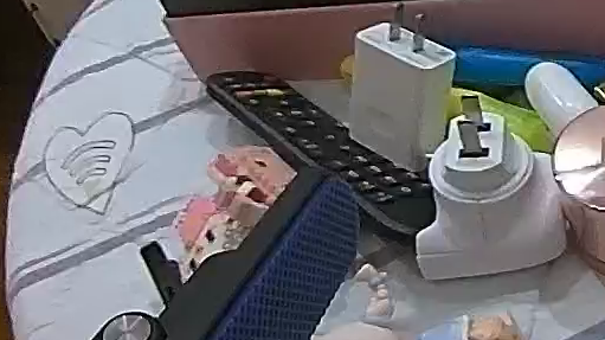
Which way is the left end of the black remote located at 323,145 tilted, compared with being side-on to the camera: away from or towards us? Away from us
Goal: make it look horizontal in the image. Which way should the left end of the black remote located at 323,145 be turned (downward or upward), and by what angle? Turn it downward by 36 degrees
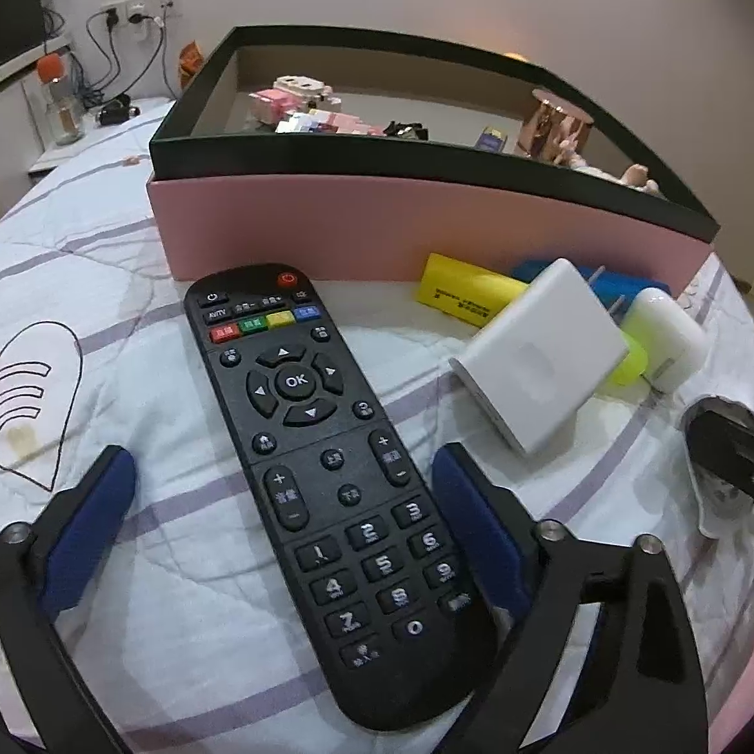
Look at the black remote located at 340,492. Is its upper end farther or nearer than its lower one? Farther
